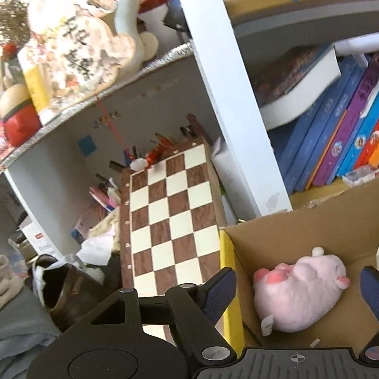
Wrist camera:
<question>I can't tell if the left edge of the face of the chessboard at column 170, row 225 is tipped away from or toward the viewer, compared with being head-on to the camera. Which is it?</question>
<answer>Away.</answer>
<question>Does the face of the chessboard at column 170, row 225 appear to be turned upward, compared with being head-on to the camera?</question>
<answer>Yep.</answer>
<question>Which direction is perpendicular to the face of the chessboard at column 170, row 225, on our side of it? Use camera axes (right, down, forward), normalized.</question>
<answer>(-0.44, -0.47, -0.76)</answer>
